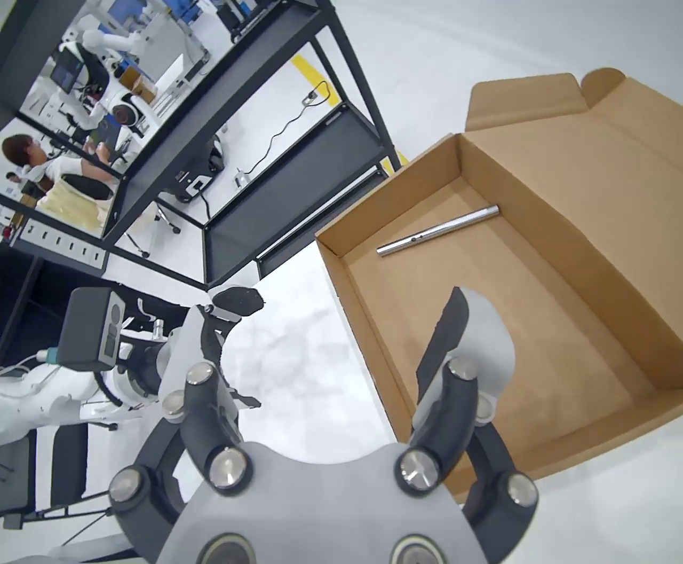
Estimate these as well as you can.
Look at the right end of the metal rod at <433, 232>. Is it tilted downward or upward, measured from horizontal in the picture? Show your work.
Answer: Ends: right <499, 208>; left <377, 253>
Result: Upward.
